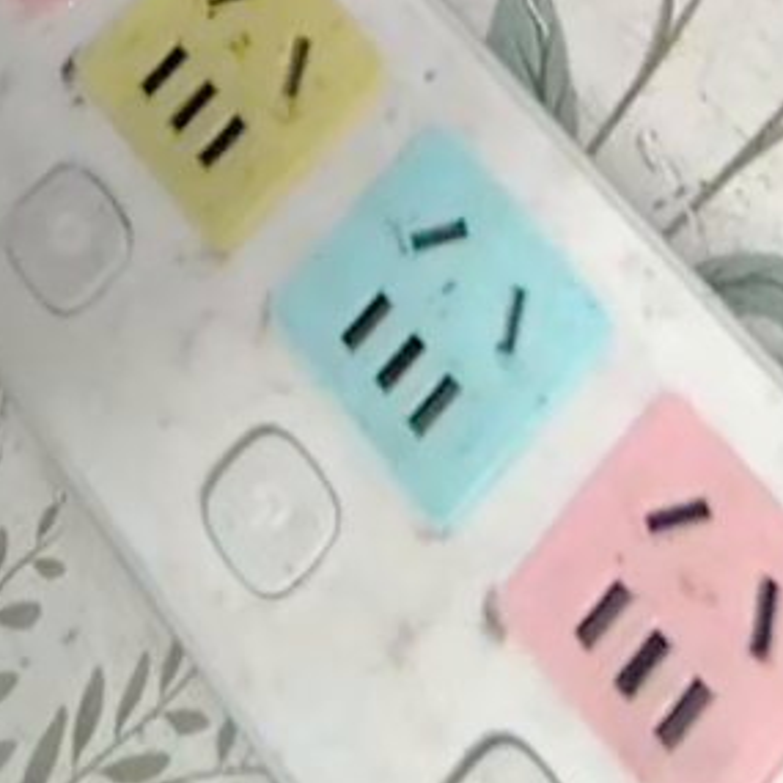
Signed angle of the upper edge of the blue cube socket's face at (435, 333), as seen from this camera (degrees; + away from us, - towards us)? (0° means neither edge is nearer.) 4
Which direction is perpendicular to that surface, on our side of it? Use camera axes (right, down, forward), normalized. x=-0.09, y=-0.04, z=-0.99
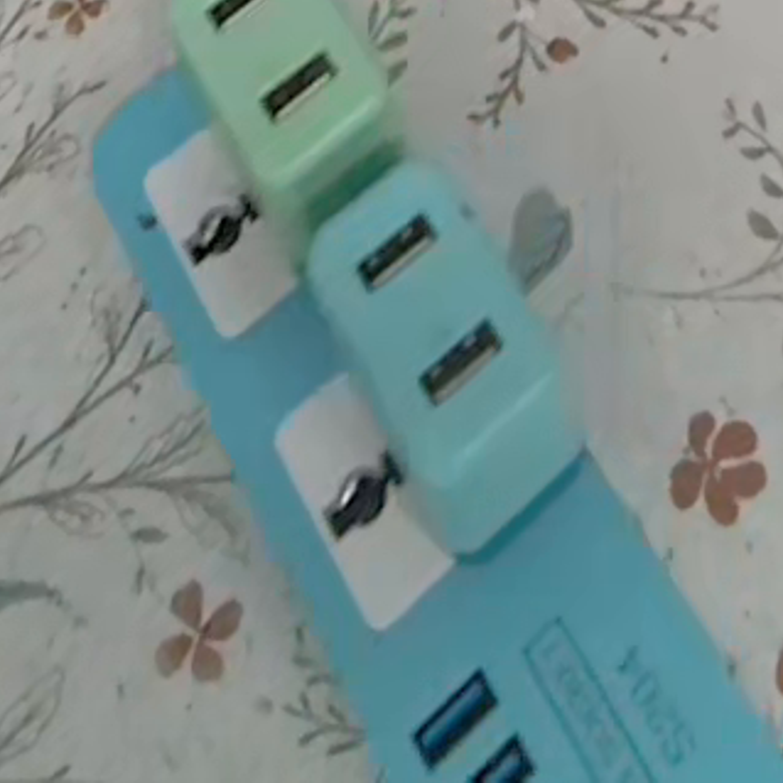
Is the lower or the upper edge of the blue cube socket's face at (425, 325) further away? upper
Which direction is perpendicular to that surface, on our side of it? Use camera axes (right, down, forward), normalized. x=-0.16, y=-0.27, z=-0.95
